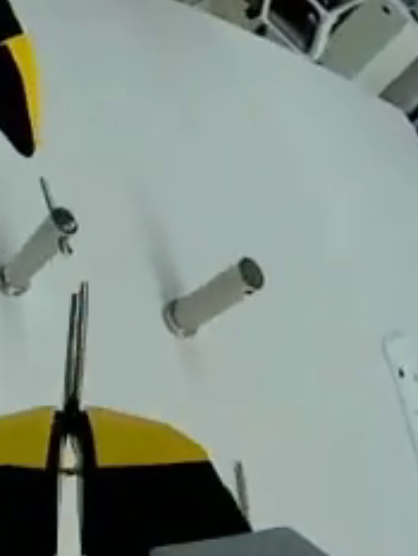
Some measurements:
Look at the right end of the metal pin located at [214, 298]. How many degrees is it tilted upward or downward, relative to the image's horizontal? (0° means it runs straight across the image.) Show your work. Ends: right [260, 267]; left [167, 327]
Result: 33° up
